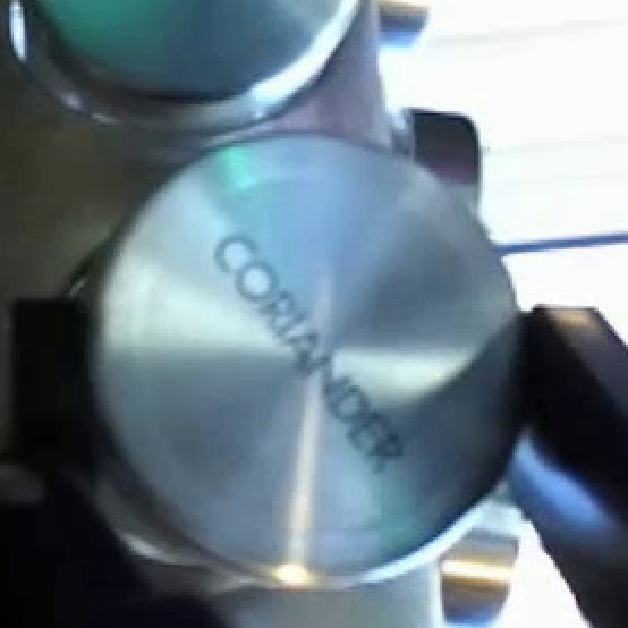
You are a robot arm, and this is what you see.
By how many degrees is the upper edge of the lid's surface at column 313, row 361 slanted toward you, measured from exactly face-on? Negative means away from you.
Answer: -12
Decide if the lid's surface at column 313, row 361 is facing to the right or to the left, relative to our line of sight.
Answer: to the right
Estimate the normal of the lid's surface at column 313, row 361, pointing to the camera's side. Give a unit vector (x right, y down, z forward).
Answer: x=0.25, y=-0.23, z=-0.94
